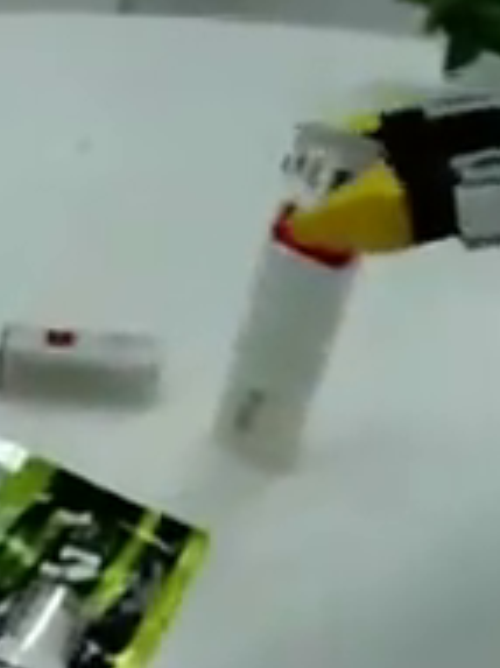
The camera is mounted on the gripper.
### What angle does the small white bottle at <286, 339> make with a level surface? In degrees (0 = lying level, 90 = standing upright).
88 degrees

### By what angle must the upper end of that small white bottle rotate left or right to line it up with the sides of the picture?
turn it left by 17 degrees

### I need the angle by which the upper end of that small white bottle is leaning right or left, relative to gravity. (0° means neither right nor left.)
0 degrees

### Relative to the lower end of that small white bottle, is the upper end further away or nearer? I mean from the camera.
nearer

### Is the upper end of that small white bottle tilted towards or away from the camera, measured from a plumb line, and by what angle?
away by 2 degrees

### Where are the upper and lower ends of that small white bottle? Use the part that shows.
<322, 217> and <248, 459>

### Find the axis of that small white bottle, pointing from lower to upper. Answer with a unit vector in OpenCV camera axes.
x=0.23, y=-0.82, z=-0.52

